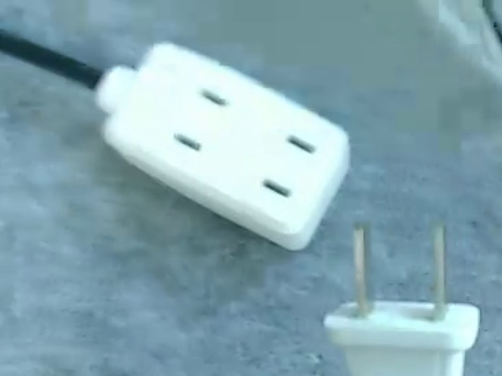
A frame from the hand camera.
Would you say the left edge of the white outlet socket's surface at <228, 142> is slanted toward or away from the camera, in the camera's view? Away from the camera
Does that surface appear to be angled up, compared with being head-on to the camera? Yes
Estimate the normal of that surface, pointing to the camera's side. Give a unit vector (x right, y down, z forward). [-0.12, -0.33, -0.94]
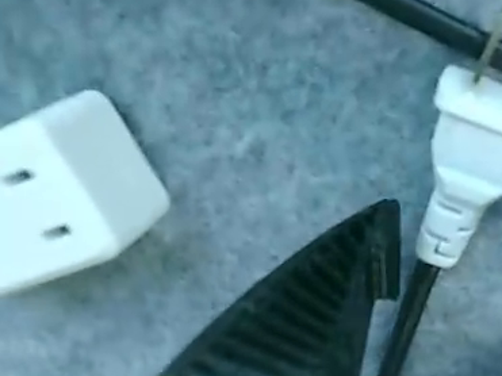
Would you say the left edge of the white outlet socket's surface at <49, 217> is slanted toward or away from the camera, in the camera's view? Away from the camera
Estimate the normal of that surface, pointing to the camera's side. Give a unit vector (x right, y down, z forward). [-0.35, 0.43, -0.83]
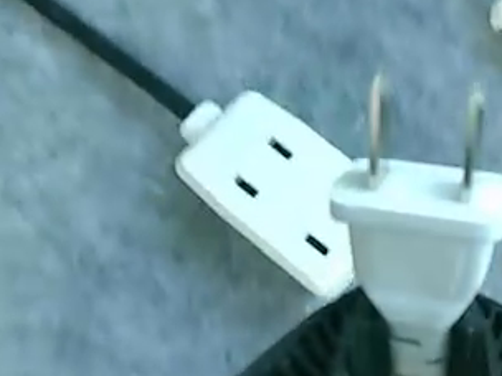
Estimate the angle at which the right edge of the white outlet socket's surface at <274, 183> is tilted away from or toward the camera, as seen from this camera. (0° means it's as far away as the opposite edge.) 5° toward the camera
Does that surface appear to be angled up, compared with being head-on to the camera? Yes
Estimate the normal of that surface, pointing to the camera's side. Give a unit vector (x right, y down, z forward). [-0.10, -0.32, -0.94]
